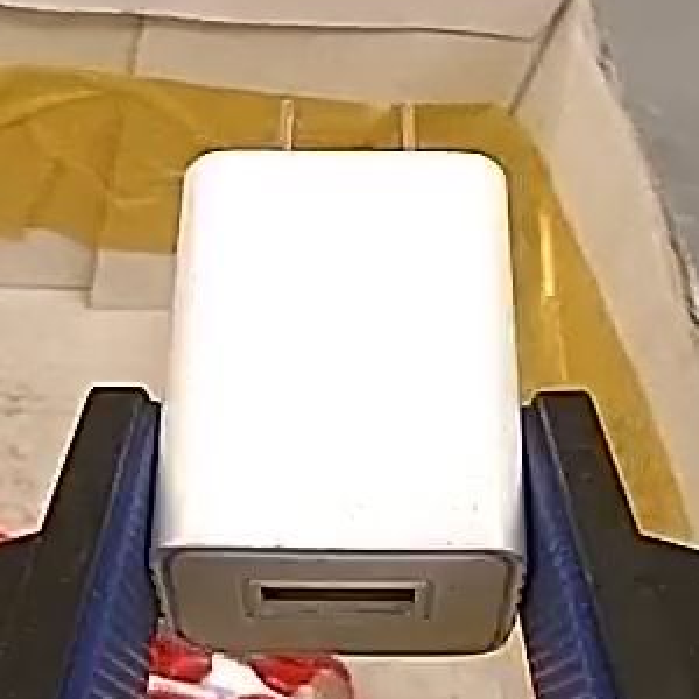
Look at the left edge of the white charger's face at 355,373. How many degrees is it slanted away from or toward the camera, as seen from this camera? 2 degrees toward
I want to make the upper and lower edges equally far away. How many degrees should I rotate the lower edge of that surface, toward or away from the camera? turn it 32 degrees away from the camera
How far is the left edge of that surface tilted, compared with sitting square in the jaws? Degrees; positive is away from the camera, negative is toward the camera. 0
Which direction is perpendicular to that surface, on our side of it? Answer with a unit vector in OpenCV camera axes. x=0.03, y=-0.54, z=-0.84
